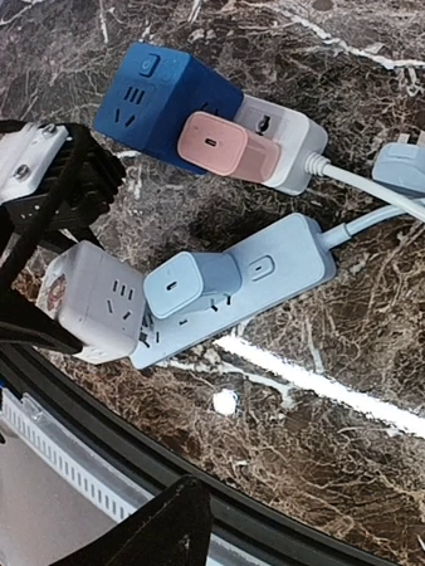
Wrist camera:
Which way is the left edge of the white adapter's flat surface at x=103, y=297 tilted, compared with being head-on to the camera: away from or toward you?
toward
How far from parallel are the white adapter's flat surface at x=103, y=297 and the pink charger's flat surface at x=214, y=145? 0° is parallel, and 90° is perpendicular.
83°
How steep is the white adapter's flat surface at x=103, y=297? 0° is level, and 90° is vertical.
84°
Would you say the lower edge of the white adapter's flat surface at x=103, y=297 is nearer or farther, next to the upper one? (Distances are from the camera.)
nearer
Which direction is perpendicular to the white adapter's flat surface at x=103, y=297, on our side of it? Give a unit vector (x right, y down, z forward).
[0.72, -0.24, -0.65]
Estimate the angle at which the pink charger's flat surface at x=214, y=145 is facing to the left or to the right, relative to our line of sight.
33° left
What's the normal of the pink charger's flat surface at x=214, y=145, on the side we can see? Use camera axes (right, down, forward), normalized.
[-0.53, 0.13, -0.84]
